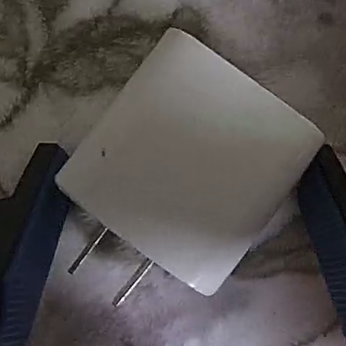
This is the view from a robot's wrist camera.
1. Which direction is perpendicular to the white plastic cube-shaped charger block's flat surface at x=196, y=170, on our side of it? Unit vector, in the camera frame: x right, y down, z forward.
x=0.06, y=0.20, z=-0.98
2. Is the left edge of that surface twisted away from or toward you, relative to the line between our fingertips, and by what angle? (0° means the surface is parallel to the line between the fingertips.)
Toward by 3 degrees.
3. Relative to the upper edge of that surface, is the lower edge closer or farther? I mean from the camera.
Farther.
